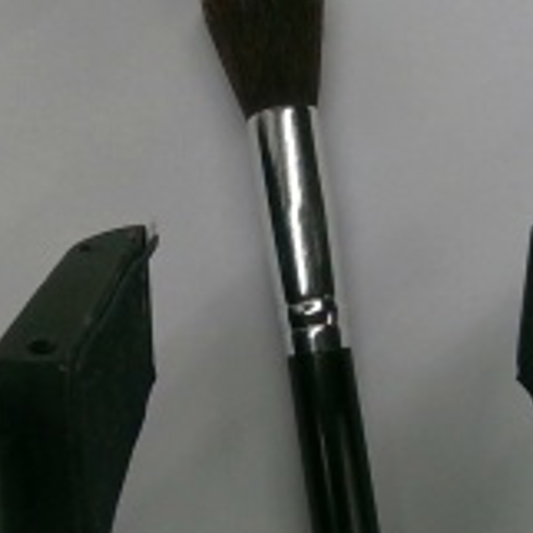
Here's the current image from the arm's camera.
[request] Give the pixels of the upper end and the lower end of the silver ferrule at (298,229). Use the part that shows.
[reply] (277,107) and (318,352)
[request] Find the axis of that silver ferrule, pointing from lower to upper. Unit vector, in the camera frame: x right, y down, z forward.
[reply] [-0.16, -0.98, 0.13]
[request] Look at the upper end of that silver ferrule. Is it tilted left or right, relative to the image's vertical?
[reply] Left.
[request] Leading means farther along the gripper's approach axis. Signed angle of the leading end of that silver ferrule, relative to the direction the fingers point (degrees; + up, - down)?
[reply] 63
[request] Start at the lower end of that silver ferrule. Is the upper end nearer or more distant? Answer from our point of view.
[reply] More distant.
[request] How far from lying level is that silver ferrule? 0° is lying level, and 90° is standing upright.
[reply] 0 degrees.
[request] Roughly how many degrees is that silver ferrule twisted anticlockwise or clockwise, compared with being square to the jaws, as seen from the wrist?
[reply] 10 degrees anticlockwise.
